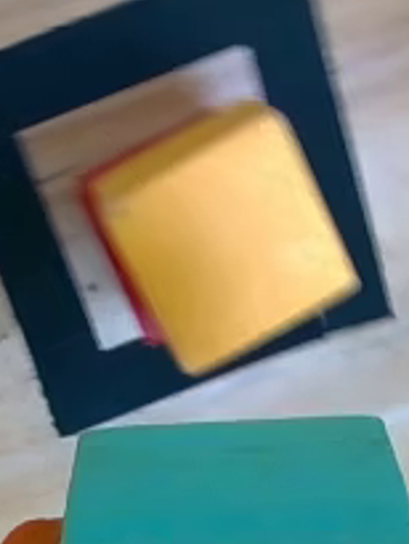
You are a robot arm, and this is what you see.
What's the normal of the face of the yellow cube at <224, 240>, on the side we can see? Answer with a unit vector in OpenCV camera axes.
(0.13, 0.20, -0.97)

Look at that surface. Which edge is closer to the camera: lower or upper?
the upper edge

